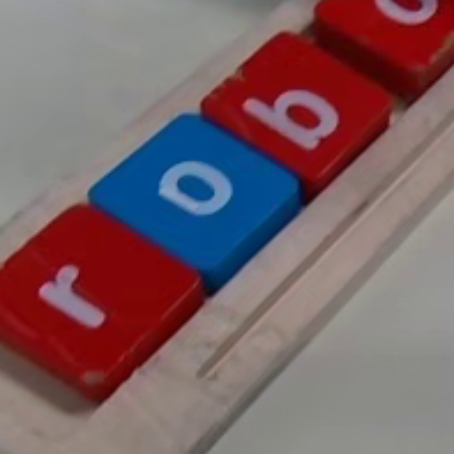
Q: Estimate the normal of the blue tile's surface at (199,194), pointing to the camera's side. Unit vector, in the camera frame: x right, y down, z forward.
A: x=-0.03, y=-0.62, z=-0.78
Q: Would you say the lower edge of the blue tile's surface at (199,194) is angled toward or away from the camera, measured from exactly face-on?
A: Toward
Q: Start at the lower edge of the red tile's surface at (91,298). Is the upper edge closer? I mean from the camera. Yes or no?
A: No
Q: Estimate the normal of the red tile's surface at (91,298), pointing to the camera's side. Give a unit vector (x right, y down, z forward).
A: x=-0.04, y=-0.61, z=-0.79
